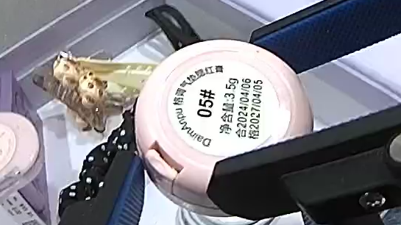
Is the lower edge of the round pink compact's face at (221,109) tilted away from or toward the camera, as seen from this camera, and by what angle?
toward by 28°
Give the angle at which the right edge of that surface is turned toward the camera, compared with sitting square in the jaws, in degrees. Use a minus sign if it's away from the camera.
0
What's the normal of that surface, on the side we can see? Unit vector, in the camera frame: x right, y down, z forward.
(-0.01, -0.46, -0.89)
